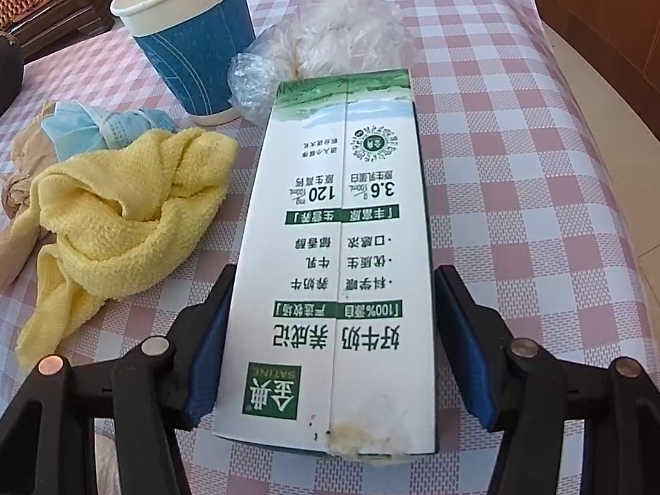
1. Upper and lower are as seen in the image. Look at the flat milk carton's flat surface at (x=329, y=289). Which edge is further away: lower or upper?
Upper
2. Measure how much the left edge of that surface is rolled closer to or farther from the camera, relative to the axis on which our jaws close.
Farther by 11 degrees
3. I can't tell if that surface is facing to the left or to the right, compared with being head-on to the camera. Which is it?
Left
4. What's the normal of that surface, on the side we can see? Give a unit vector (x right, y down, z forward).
(-0.20, -0.44, -0.88)
